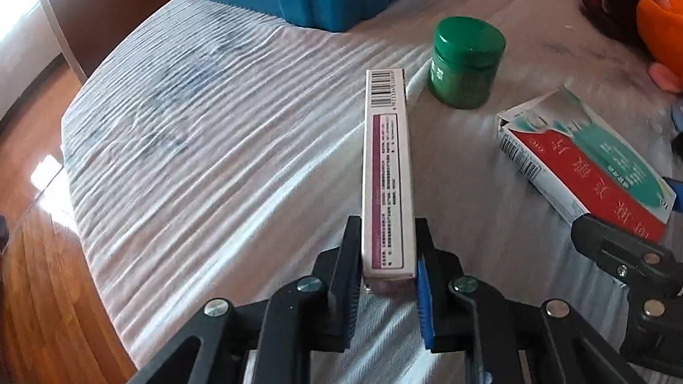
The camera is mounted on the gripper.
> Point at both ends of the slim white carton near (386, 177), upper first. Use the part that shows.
(386, 68) and (387, 287)
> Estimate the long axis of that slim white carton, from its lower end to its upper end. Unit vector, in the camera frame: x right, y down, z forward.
(0.08, -0.87, 0.49)
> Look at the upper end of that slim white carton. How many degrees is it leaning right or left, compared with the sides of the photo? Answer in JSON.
{"direction": "none", "degrees": 0}
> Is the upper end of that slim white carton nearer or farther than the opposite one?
farther
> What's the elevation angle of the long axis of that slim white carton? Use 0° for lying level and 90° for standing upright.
1°
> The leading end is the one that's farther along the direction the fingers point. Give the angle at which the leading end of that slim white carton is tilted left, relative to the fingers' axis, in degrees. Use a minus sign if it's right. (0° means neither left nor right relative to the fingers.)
0
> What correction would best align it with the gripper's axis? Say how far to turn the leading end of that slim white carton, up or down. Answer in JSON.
{"turn": "down", "degrees": 37}
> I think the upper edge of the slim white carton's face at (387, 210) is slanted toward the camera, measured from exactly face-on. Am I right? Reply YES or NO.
NO
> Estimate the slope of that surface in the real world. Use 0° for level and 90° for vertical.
3°
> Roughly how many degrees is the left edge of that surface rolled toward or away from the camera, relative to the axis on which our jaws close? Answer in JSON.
{"direction": "away", "degrees": 2}
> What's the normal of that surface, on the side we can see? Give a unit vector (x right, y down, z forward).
(-0.15, -0.47, -0.87)
